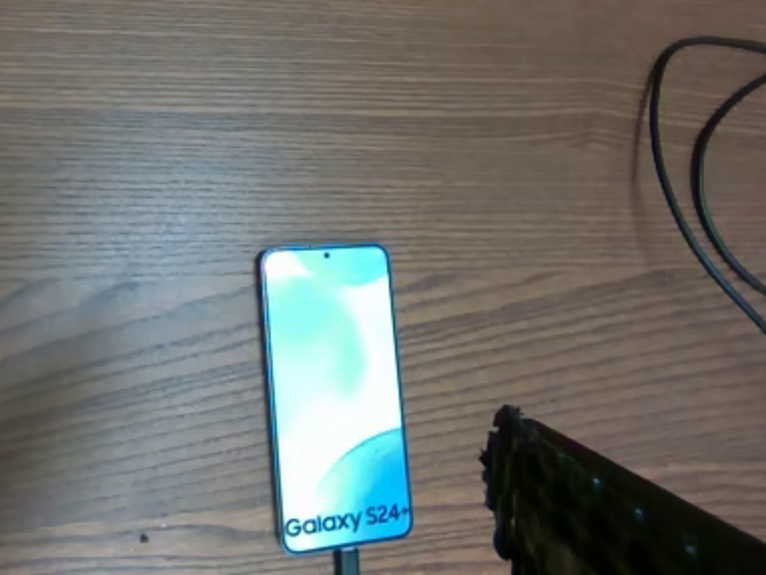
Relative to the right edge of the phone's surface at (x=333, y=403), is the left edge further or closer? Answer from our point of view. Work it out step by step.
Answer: Normal (right, down, forward): [0.47, -0.02, -0.88]
Result: closer
